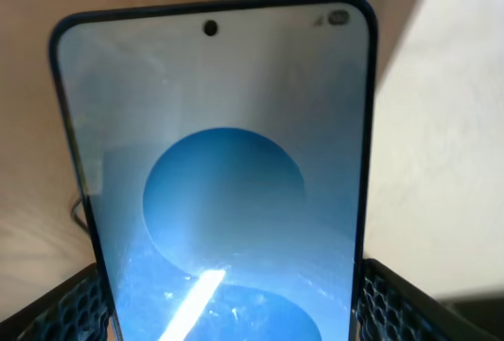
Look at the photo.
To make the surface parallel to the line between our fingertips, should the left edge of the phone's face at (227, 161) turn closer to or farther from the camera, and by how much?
turn it closer to the camera by 1°
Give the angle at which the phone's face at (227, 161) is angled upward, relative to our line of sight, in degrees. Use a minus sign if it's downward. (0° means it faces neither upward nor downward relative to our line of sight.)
-13
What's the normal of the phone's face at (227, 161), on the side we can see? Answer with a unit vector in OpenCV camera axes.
[0.06, 0.26, -0.96]
